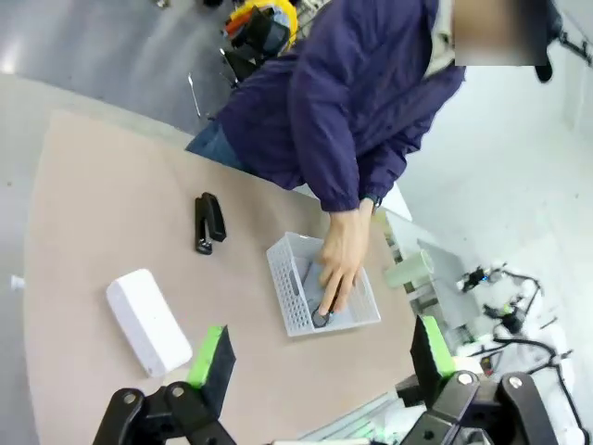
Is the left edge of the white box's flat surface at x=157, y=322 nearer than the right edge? Yes
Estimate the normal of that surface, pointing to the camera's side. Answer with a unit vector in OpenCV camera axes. (0.72, -0.47, -0.51)
